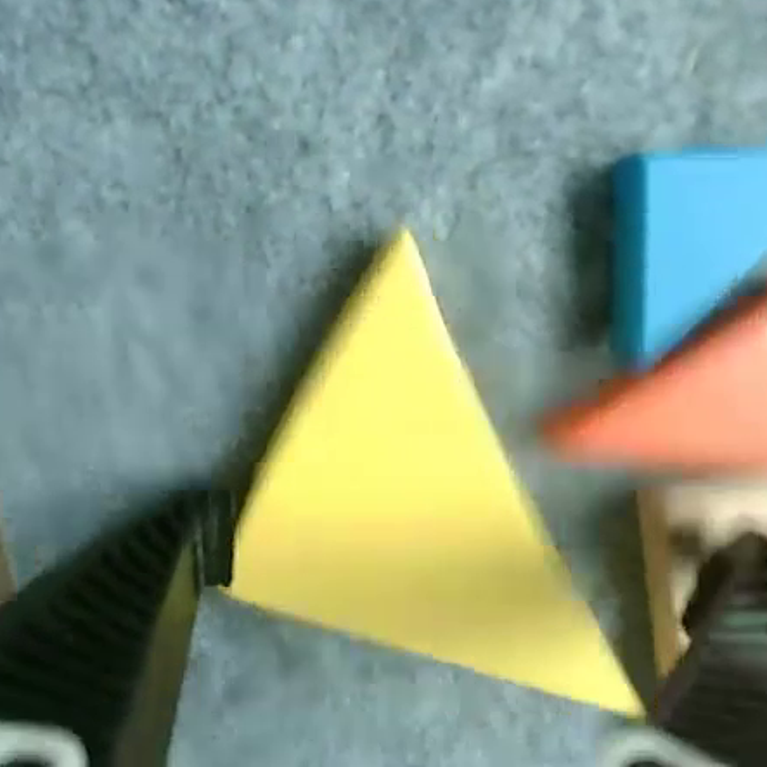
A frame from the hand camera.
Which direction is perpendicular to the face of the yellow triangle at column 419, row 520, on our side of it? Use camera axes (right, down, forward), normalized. x=0.11, y=0.33, z=-0.94
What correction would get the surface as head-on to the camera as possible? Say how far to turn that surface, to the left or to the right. Turn it 10° to the left
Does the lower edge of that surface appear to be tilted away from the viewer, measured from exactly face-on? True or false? True
